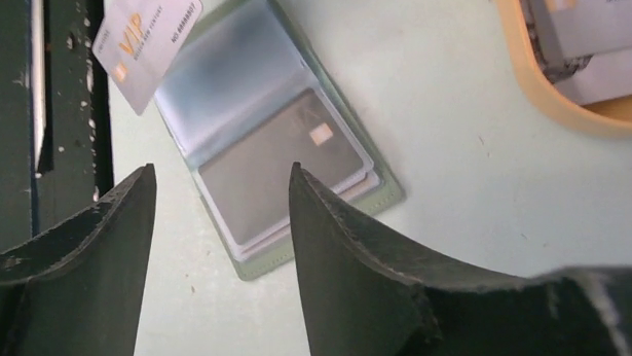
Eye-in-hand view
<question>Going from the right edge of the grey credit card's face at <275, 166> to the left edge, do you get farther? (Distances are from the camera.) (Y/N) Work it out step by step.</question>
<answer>Normal (right, down, forward): x=-0.23, y=-0.02, z=-0.97
Result: Y</answer>
